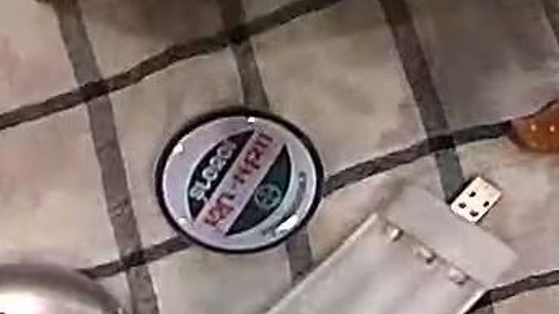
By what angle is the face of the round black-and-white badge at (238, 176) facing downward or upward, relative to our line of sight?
downward by 4°
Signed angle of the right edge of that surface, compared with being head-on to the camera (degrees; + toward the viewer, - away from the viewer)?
-3
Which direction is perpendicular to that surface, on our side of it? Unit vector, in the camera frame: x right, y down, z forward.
[0.09, 0.04, -1.00]
